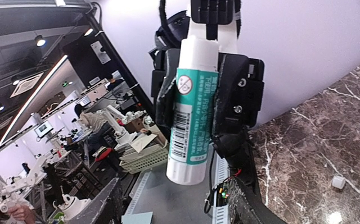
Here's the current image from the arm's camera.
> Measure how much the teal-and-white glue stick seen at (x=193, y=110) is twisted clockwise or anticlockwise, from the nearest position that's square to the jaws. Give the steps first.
Ends: upper (x=198, y=36); lower (x=186, y=185)
Axis, lower to upper (right, down, forward): x=0.07, y=-0.98, z=-0.18
Fingers: x=-0.02, y=-0.53, z=0.85
Result: 5° clockwise.
